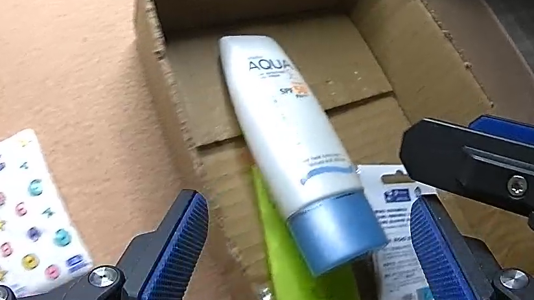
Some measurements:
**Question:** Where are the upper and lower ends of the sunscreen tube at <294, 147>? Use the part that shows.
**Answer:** <236, 30> and <353, 261>

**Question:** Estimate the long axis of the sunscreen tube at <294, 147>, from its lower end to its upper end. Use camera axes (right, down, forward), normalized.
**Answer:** (-0.37, -0.82, 0.44)

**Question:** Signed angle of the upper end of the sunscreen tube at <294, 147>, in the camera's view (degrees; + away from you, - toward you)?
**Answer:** 28

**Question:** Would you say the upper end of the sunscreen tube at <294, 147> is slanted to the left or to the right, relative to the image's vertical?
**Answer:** left

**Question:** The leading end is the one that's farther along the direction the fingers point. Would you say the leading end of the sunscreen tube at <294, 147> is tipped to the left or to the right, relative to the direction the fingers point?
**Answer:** left

